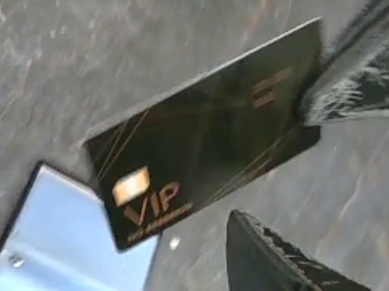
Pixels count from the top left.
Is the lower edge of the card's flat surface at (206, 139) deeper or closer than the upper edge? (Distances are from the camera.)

deeper

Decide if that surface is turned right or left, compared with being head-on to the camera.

right

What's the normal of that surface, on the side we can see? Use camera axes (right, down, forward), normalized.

(0.53, 0.47, -0.71)

